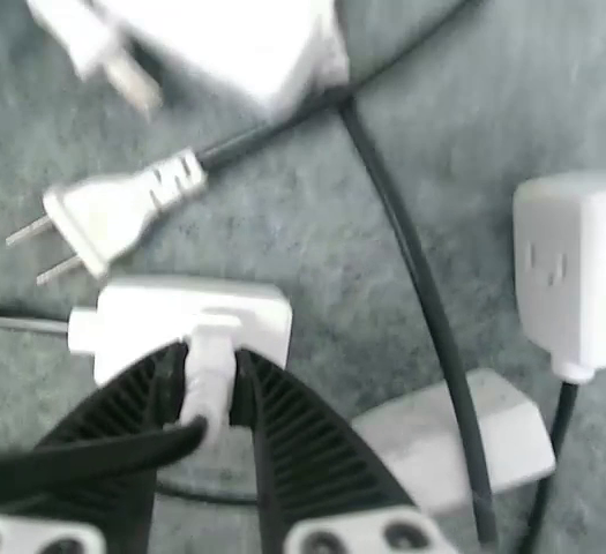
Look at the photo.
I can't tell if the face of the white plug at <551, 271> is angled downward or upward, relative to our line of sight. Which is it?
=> Down.
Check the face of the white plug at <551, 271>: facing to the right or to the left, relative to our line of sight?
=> Left.
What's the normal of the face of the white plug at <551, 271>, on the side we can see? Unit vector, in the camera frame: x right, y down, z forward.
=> x=-0.94, y=0.23, z=-0.27
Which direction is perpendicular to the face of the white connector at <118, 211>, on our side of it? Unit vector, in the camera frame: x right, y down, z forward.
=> x=0.18, y=0.17, z=-0.97
